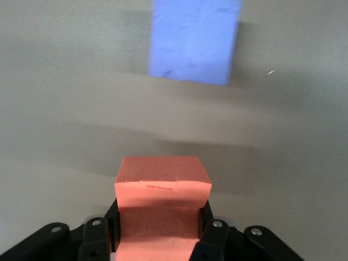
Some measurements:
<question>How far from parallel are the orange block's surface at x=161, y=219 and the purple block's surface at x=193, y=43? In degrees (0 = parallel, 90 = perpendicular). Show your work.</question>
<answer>Normal (right, down, forward): x=0.06, y=0.28, z=-0.96
Other normal: x=-0.08, y=0.29, z=-0.95
Result: 8 deg</answer>
